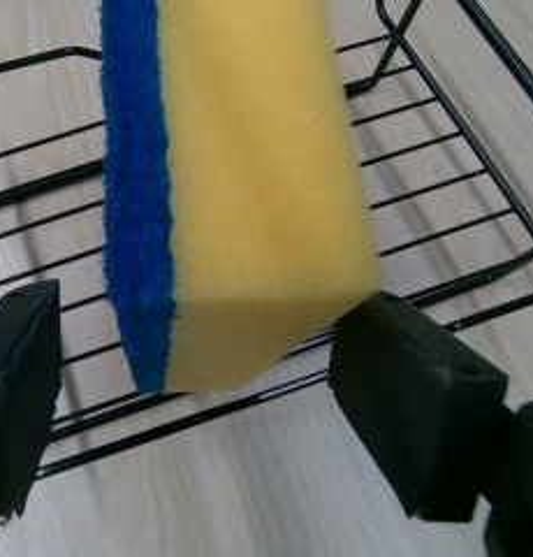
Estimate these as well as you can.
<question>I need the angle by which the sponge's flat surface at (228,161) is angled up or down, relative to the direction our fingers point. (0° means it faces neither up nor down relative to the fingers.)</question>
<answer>Up by 36 deg.</answer>
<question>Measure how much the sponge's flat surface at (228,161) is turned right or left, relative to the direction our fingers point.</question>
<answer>Left by 4 deg.</answer>
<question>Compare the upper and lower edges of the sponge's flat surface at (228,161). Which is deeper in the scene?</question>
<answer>The upper edge.</answer>
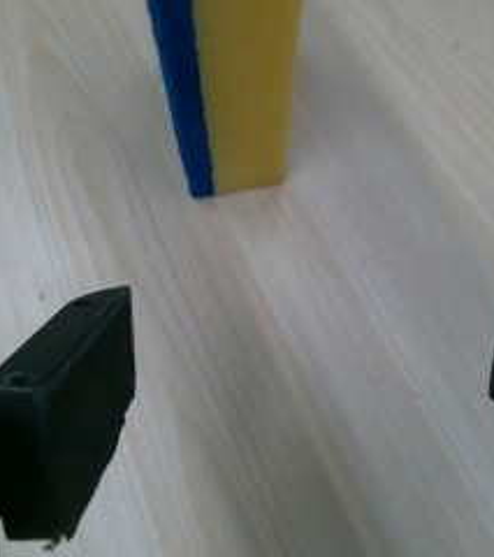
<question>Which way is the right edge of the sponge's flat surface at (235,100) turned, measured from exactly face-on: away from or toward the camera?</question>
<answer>Away from the camera.</answer>
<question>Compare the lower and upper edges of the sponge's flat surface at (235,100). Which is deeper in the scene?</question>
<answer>The lower edge.</answer>
